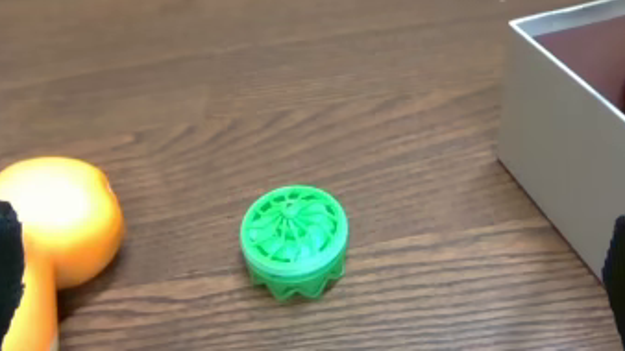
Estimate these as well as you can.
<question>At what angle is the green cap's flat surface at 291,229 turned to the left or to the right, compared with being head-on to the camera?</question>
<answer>To the left by 7 degrees.</answer>
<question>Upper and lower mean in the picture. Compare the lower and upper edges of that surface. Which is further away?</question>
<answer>The upper edge.</answer>
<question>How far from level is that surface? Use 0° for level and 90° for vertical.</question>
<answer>1 degree.</answer>
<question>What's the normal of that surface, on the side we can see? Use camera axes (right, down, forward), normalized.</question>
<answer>x=-0.08, y=-0.70, z=-0.71</answer>
